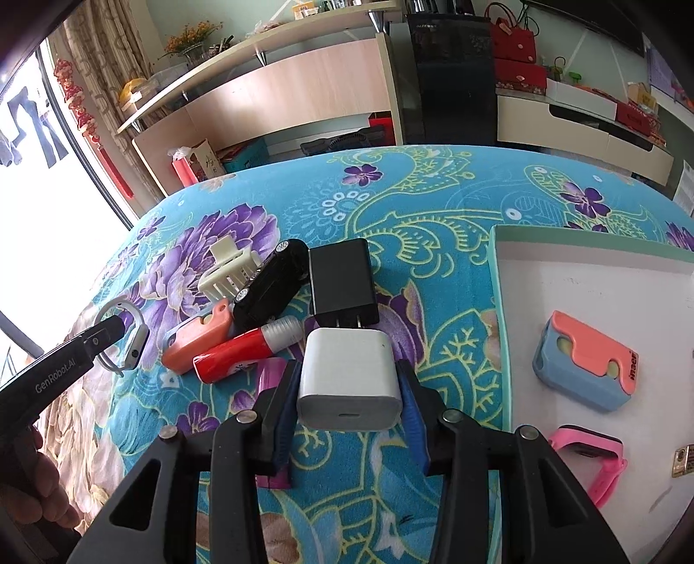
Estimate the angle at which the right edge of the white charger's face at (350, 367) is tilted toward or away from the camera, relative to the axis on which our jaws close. 1° toward
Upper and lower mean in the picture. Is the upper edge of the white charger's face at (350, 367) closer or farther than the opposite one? farther
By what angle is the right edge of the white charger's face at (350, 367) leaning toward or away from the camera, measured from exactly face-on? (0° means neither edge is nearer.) 0°
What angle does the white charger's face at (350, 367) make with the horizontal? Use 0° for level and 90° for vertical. 22°
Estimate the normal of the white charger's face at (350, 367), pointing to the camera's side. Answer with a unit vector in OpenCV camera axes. x=-0.01, y=-0.84, z=-0.54
